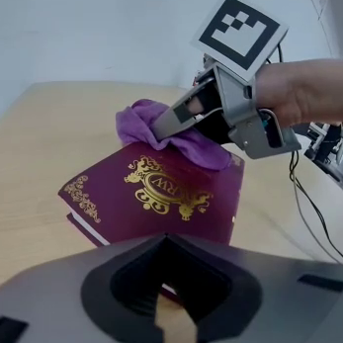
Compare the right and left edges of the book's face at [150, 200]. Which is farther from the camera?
The right edge
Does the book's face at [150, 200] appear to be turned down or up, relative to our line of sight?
Up
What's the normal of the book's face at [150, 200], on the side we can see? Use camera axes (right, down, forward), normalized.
(0.27, -0.70, -0.66)
